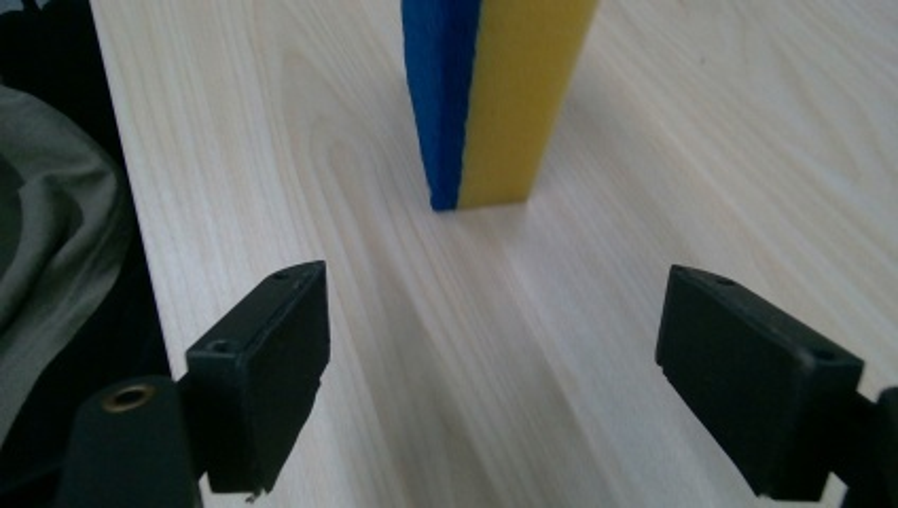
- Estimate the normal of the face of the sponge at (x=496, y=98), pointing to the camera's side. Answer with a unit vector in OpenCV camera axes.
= (0.12, 0.89, -0.43)
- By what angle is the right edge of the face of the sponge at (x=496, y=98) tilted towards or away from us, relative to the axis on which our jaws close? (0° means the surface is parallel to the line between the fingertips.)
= Away by 7 deg
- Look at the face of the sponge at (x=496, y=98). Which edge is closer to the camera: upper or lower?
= Upper
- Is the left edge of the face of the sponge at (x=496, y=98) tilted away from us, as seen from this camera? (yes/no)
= No
